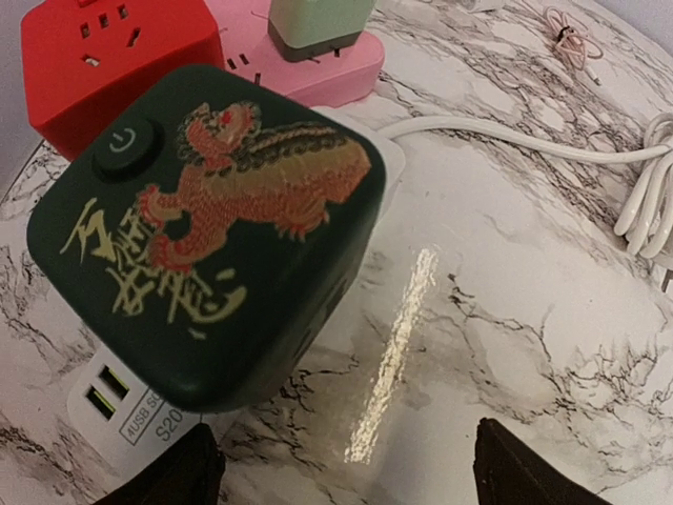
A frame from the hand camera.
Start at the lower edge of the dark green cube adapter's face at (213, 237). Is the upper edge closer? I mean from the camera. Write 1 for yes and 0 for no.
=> 0
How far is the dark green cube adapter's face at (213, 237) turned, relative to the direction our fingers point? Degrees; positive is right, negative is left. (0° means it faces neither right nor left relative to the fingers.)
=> 11
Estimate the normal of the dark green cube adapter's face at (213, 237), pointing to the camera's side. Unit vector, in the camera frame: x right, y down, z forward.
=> [0.11, -0.31, -0.95]
